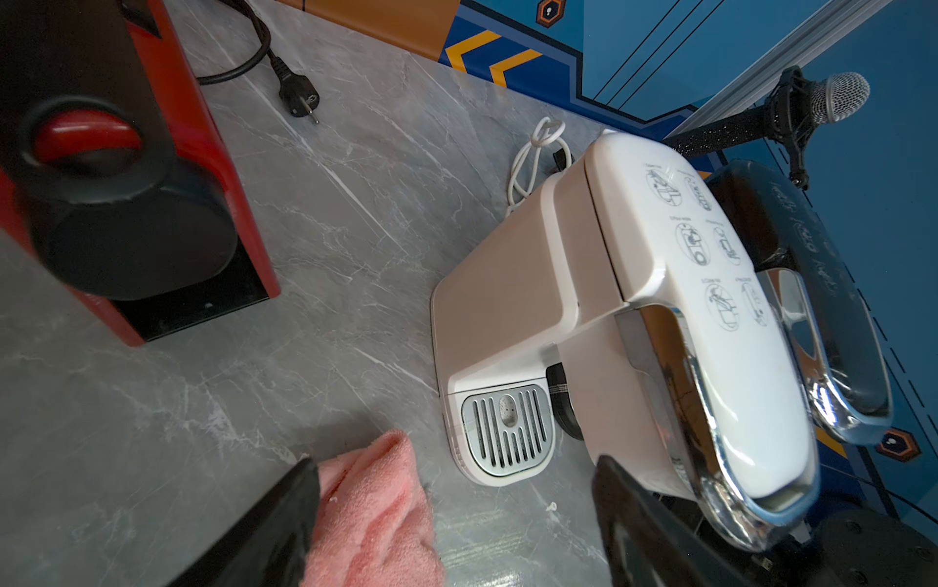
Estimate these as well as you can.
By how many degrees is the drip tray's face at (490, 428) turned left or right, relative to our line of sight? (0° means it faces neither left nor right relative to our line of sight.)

32° right

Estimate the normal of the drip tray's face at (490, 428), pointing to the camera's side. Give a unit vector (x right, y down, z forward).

[0.48, -0.35, -0.80]

